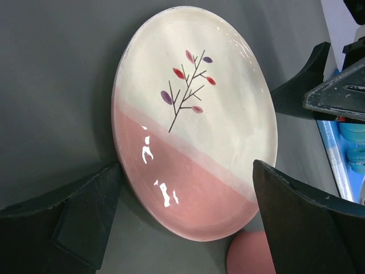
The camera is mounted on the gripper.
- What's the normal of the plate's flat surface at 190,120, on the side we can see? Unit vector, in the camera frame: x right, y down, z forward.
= (0.66, -0.09, -0.75)
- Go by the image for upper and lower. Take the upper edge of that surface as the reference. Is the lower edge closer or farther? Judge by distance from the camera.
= closer
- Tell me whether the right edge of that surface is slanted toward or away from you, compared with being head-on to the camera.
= away from me
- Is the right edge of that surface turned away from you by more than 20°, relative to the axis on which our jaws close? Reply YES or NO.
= YES
